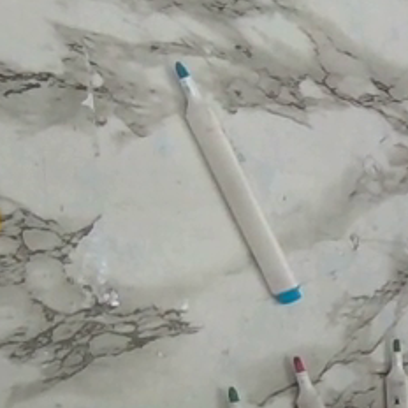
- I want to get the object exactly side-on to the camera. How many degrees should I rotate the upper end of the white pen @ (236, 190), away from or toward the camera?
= turn it away from the camera by 6°
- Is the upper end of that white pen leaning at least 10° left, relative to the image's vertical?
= yes
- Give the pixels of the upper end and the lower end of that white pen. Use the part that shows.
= (175, 64) and (290, 302)
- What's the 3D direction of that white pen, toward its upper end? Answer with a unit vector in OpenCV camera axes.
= [-0.41, -0.91, -0.11]
